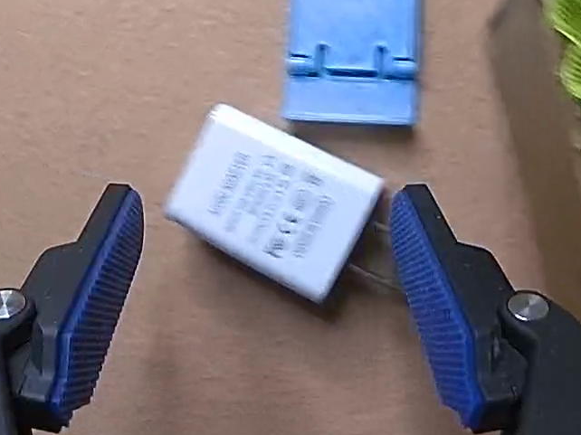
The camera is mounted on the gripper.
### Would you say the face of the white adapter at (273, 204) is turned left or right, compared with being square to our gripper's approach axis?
left

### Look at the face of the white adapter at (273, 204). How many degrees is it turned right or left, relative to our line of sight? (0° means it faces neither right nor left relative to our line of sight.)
14° left

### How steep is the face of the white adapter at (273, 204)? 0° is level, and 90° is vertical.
1°

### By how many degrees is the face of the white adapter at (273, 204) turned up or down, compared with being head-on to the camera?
3° down

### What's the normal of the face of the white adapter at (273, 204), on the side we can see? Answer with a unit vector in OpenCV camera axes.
[-0.21, 0.08, -0.98]

